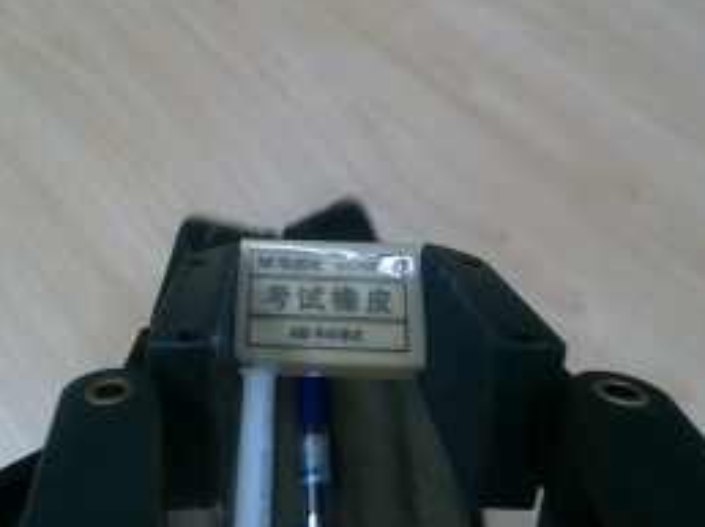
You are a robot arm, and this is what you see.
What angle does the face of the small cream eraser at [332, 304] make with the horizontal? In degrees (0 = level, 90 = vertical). 6 degrees
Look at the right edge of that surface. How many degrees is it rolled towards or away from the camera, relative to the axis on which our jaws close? Away from the camera by 1 degree
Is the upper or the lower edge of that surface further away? The upper edge
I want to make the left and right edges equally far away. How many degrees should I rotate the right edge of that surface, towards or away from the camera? Turn it towards the camera by 7 degrees
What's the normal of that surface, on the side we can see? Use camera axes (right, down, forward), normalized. x=0.15, y=-0.39, z=-0.91
